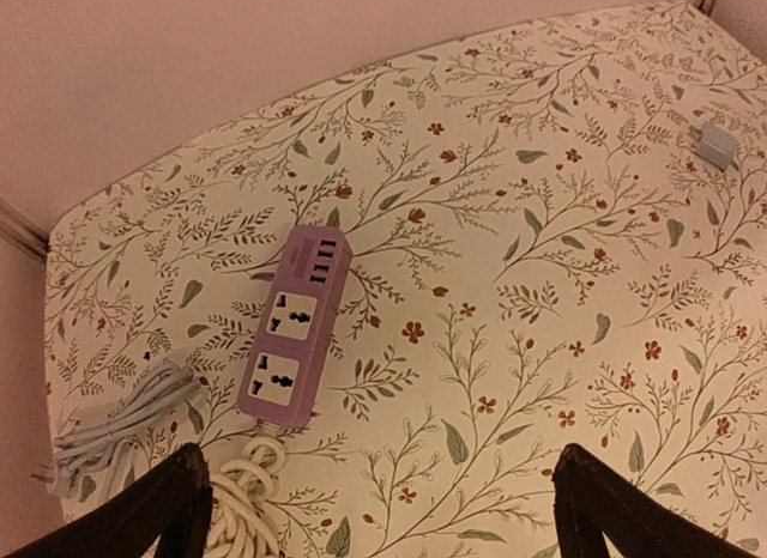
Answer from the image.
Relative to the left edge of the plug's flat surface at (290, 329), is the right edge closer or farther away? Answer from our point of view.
closer
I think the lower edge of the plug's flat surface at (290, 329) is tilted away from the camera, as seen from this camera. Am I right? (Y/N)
N
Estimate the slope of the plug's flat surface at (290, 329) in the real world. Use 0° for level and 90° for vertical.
0°
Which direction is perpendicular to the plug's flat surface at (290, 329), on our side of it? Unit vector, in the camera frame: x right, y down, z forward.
(-0.13, -0.40, -0.91)
